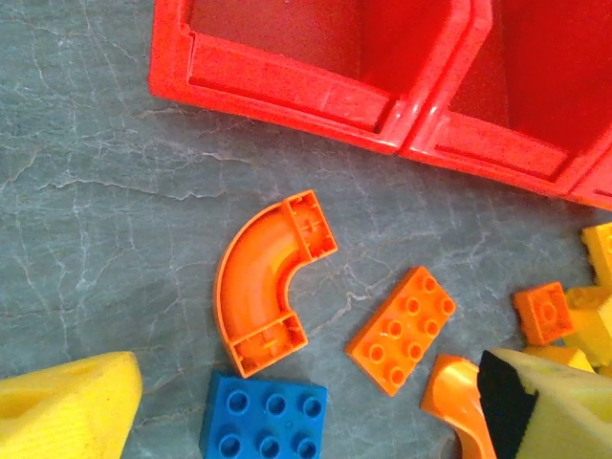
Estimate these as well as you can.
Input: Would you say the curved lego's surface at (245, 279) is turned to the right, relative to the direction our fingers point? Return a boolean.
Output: true
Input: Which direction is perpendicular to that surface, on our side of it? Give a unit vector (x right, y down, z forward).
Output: (0.26, -0.24, -0.93)
